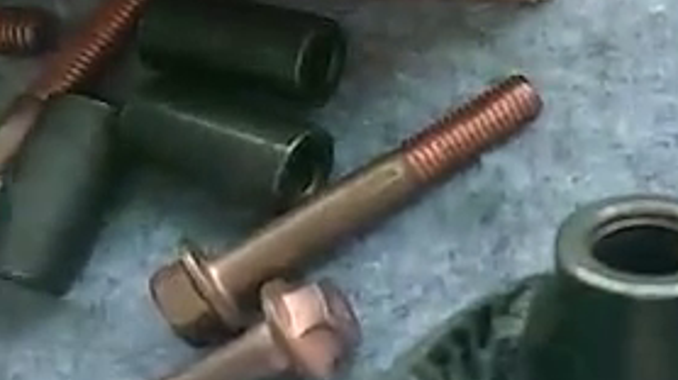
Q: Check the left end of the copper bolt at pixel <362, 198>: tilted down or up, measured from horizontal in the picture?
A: down
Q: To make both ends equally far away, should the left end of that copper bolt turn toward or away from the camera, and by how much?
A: turn it 3° away from the camera
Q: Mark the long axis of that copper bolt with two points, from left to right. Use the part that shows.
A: <167, 321> and <535, 89>
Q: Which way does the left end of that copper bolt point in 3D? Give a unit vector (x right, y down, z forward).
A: (-0.84, 0.55, -0.04)
